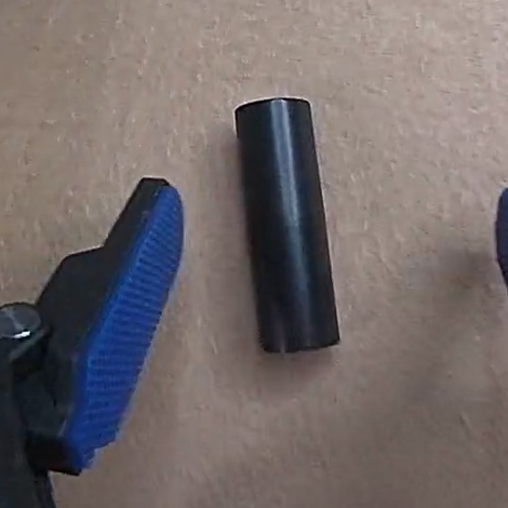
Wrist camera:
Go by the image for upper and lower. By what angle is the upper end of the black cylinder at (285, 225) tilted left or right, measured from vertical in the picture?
left by 7°

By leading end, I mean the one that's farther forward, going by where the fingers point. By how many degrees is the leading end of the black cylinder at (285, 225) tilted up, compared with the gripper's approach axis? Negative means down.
58

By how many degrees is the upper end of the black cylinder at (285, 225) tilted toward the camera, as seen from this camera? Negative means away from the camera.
0

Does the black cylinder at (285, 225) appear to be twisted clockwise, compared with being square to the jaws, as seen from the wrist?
no

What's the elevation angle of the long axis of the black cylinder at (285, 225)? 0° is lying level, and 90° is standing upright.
2°

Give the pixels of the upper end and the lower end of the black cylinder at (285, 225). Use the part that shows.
(270, 99) and (303, 350)

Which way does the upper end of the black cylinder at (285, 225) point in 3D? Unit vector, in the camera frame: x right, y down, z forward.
(-0.12, -0.99, -0.03)

